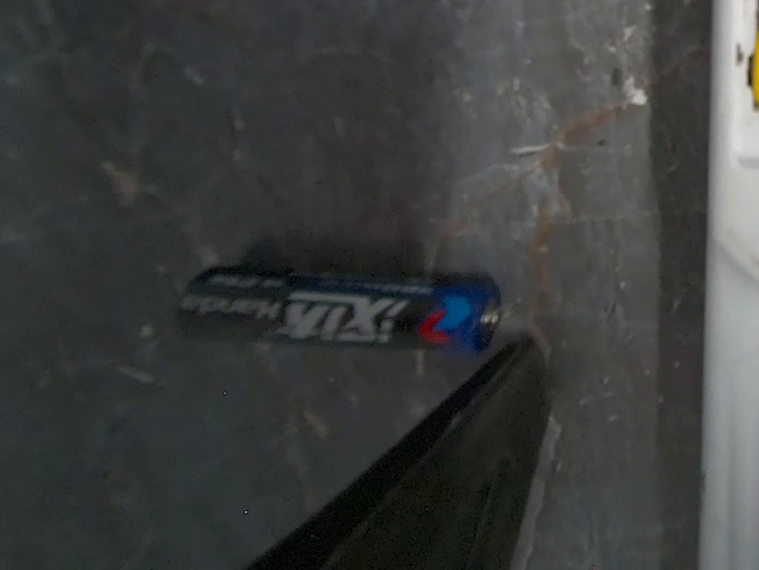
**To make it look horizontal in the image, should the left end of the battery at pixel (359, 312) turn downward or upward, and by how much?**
turn it downward by 3 degrees

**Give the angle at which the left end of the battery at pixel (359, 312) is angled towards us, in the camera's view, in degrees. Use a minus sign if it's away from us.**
-28

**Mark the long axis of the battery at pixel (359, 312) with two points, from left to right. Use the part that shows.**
(178, 303) and (499, 319)

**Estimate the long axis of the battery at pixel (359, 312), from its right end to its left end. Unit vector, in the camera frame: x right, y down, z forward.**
x=-0.89, y=-0.16, z=0.44

